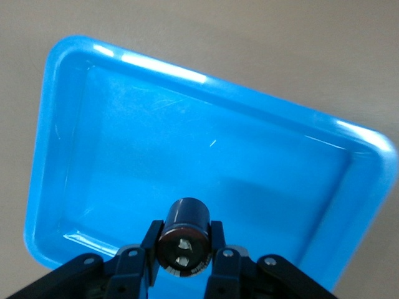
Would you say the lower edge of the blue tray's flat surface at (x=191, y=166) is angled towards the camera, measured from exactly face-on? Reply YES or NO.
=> NO
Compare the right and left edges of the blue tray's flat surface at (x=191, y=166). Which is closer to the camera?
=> the right edge
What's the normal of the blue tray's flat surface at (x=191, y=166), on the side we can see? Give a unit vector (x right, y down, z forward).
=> [-0.14, 0.22, -0.96]
